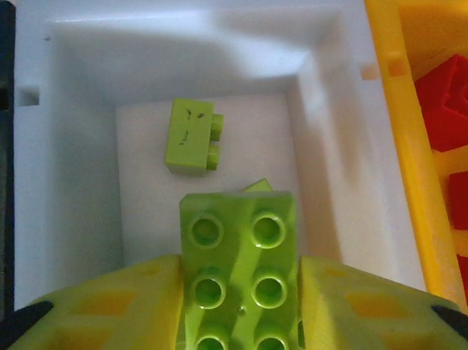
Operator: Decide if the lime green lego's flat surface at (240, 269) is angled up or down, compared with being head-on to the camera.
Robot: Down
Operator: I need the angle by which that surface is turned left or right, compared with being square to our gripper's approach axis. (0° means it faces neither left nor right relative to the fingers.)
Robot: 2 deg right
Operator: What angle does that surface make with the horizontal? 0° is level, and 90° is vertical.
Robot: 15 deg
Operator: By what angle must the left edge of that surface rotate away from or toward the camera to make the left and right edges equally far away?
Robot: Turn it 1 deg away from the camera
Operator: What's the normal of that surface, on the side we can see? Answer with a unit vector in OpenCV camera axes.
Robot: x=0.00, y=0.12, z=-0.99
